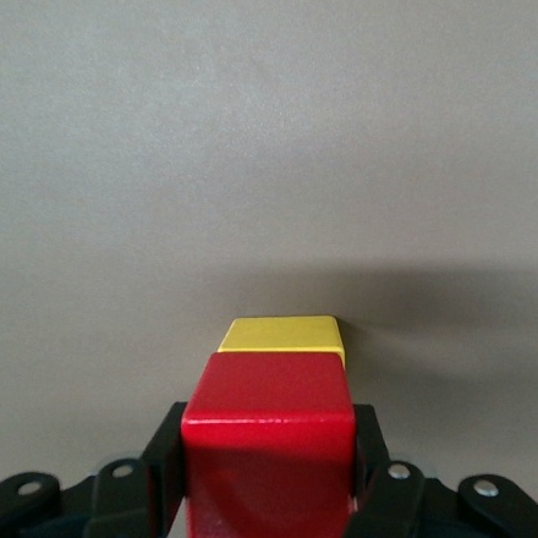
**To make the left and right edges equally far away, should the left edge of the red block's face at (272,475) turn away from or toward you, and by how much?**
Turn it toward me by 2 degrees

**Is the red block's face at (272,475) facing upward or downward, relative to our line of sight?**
Downward

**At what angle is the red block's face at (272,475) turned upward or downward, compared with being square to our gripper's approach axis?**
Downward by 4 degrees

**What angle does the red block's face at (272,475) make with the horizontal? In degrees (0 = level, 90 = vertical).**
2 degrees

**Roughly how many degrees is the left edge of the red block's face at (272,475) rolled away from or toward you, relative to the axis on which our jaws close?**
Toward me by 1 degree

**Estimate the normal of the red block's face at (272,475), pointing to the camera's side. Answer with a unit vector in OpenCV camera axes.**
x=-0.05, y=0.19, z=-0.98

